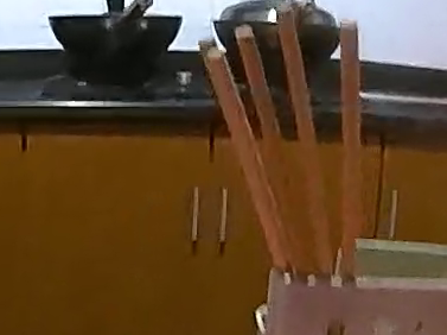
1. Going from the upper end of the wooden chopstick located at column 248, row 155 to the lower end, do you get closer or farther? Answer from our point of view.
Farther
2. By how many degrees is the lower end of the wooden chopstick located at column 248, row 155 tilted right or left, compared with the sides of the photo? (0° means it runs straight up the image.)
19° right
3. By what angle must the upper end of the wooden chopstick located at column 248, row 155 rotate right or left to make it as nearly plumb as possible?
Turn it 21° right
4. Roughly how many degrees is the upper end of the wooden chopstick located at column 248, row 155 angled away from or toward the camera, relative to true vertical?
22° toward
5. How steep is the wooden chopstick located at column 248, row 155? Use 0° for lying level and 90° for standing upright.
61°
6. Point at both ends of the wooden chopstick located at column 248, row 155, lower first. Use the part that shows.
column 285, row 272 and column 206, row 39
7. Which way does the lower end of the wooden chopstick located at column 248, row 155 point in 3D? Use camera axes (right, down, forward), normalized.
[0.29, 0.83, 0.48]
